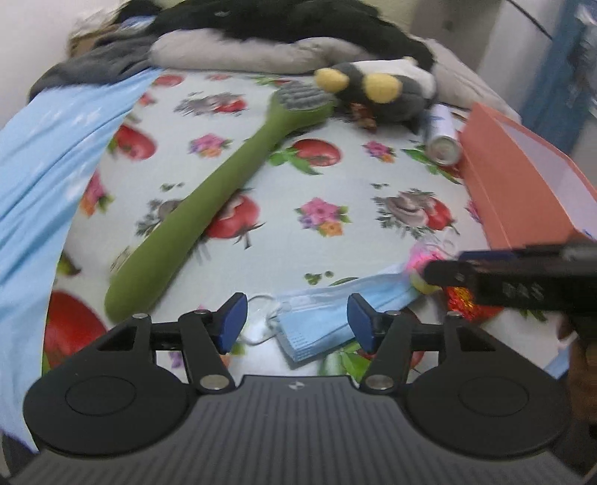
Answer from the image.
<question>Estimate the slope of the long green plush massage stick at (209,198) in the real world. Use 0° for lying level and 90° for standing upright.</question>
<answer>0 degrees</answer>
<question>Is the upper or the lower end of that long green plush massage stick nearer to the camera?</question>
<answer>the lower end</answer>
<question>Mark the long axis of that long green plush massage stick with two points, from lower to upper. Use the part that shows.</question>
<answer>(115,323) and (320,85)</answer>
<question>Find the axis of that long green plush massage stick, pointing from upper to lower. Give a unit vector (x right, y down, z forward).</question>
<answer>[-0.32, 0.70, -0.64]</answer>
